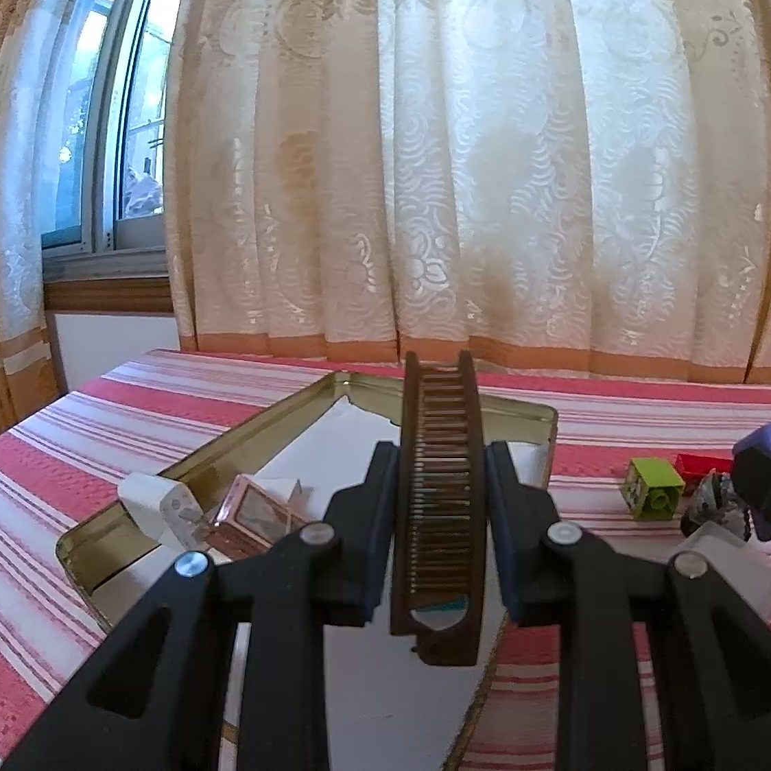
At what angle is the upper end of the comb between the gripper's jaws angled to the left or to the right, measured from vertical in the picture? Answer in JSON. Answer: {"direction": "right", "degrees": 1}
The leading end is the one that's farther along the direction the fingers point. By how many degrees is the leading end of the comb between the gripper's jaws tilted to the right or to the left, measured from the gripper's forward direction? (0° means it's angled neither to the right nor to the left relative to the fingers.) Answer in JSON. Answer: {"direction": "right", "degrees": 2}
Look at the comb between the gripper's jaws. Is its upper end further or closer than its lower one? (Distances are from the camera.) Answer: further
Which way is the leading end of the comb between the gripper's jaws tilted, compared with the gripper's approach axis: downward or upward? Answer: up
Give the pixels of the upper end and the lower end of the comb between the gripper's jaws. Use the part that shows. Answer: (444, 351) and (436, 666)
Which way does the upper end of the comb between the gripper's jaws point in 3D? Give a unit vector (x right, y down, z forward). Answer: (0.11, -0.80, 0.59)
